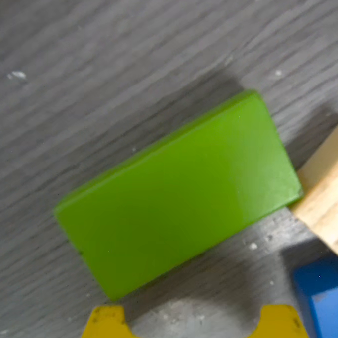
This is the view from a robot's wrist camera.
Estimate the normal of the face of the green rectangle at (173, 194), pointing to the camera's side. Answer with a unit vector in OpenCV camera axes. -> x=-0.02, y=0.24, z=-0.97
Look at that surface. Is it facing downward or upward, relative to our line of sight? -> Downward
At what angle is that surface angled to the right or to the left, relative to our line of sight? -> 0°
